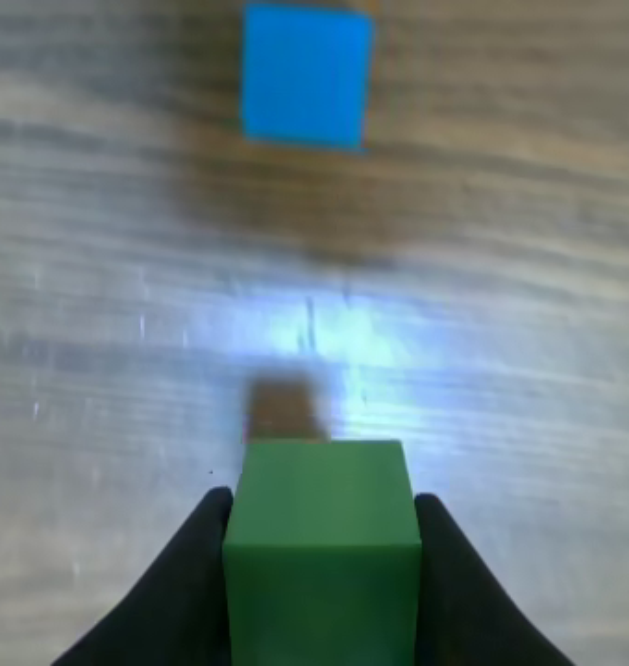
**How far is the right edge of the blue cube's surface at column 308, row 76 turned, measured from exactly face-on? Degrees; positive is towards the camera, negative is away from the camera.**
3

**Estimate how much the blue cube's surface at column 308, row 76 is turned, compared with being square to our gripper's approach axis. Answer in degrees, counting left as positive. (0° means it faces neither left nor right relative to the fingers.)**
1

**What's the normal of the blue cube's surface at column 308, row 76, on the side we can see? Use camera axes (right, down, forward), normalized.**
[-0.05, 0.31, -0.95]

